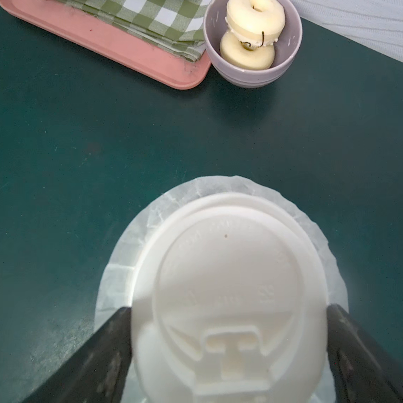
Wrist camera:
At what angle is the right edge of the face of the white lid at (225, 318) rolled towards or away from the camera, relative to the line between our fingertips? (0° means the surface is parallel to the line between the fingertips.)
7° away from the camera
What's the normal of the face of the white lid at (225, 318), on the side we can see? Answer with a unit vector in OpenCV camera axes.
(0.05, -0.44, -0.89)
